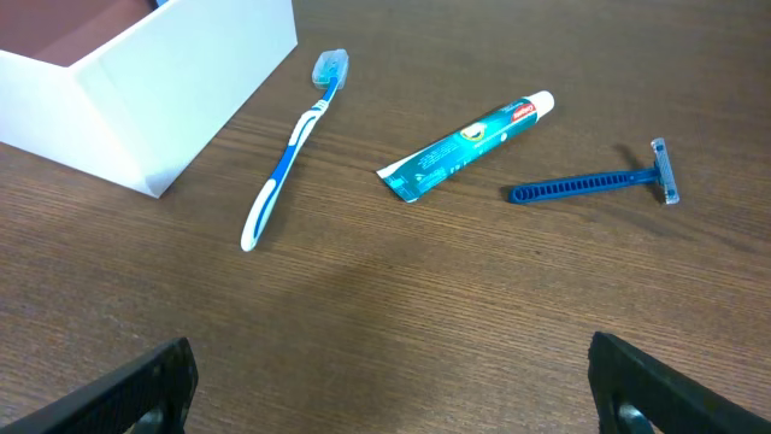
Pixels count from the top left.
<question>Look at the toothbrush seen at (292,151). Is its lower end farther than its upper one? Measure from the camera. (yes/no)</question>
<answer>No</answer>
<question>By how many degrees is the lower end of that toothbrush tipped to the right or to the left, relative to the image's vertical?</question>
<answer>28 degrees left</answer>
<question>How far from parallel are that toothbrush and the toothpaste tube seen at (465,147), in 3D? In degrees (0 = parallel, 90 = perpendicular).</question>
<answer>45 degrees</answer>
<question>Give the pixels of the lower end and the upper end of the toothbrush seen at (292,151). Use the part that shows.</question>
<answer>(241,249) and (345,50)</answer>
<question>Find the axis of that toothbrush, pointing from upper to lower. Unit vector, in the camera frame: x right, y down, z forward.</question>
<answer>x=-0.21, y=0.78, z=-0.59</answer>
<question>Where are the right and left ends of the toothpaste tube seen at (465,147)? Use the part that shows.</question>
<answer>(552,96) and (387,192)</answer>
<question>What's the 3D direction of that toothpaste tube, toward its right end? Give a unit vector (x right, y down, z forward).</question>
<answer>x=0.83, y=-0.50, z=0.25</answer>
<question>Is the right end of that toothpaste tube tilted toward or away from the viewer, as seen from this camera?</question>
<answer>Away</answer>
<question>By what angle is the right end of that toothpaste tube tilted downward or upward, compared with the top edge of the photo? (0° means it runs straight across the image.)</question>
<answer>30 degrees up</answer>
